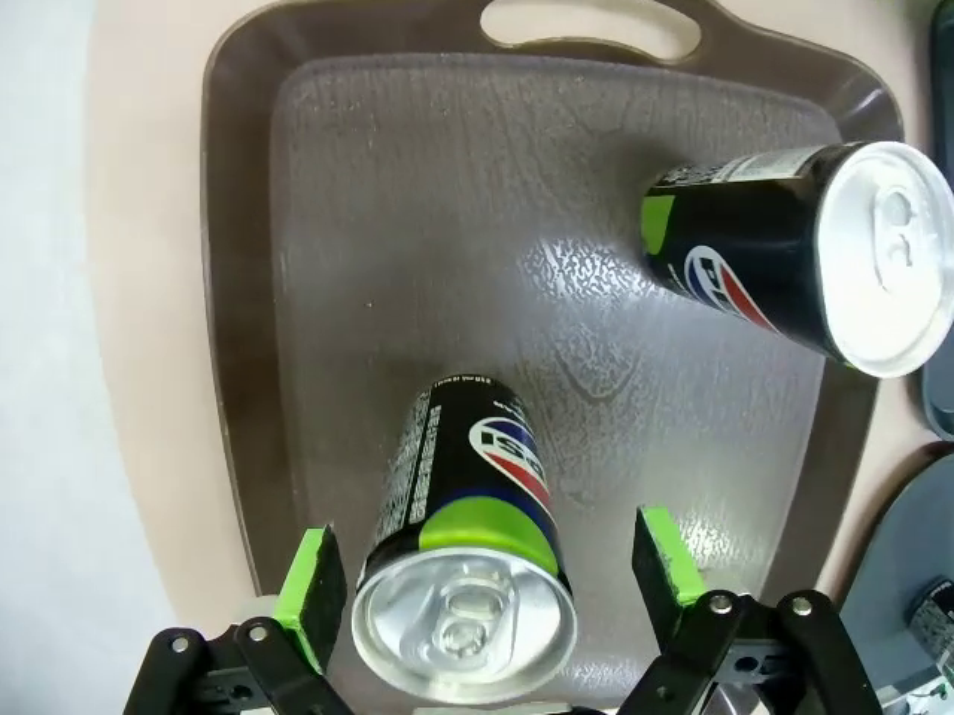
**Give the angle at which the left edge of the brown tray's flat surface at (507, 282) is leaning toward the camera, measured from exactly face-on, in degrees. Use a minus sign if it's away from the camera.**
4

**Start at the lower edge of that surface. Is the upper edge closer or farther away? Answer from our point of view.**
Closer

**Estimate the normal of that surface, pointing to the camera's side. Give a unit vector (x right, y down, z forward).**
[0.01, 0.28, -0.96]

